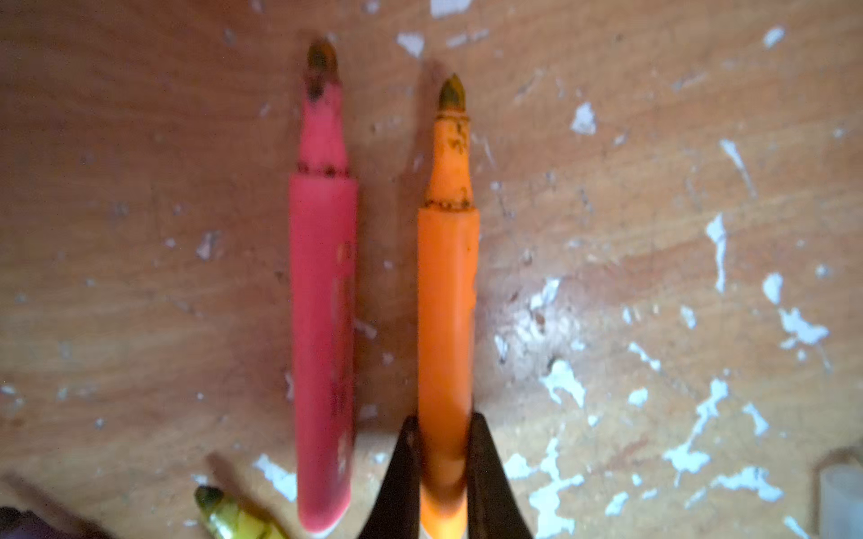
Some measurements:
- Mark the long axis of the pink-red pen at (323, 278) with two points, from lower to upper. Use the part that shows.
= (326, 535) and (320, 39)
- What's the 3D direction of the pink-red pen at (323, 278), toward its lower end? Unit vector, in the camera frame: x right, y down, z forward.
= (-0.08, 0.96, 0.29)
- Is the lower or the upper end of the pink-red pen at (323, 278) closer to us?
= Upper
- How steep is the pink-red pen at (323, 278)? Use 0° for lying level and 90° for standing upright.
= 0 deg
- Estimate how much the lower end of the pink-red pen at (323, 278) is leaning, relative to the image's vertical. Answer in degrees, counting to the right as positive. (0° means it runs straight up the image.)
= 1
